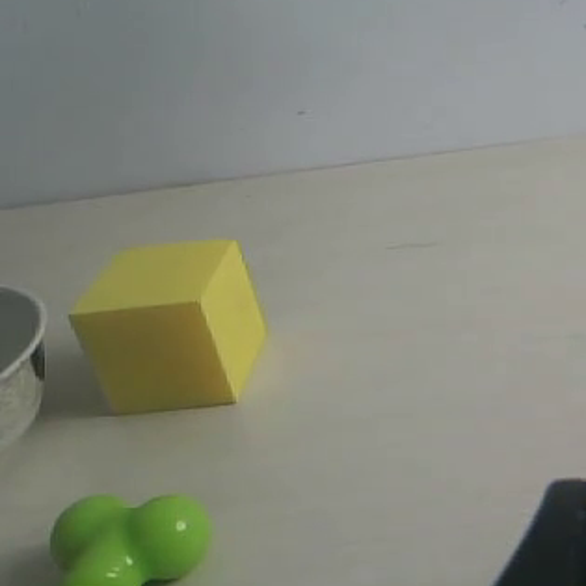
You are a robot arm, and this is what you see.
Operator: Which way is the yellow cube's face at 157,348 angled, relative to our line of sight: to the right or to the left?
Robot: left
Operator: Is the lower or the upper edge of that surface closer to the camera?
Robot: upper
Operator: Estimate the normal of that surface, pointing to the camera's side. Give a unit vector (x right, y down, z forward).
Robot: [-0.21, 0.43, -0.88]
